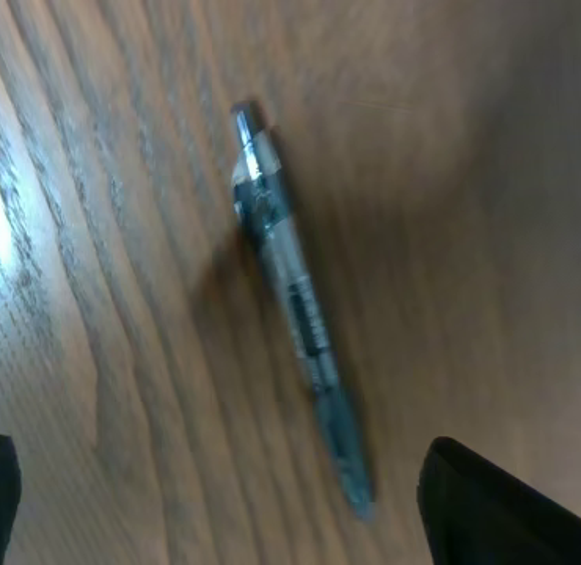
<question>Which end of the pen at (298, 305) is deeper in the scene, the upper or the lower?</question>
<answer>The lower end.</answer>
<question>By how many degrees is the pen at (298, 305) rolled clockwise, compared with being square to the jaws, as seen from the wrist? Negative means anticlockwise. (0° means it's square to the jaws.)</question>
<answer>-21</answer>
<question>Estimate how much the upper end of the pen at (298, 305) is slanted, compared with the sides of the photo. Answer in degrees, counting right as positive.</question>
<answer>-18</answer>
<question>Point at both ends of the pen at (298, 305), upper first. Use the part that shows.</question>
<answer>(232, 106) and (368, 518)</answer>
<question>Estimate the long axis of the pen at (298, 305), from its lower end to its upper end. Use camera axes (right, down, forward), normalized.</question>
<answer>(-0.30, -0.90, -0.31)</answer>
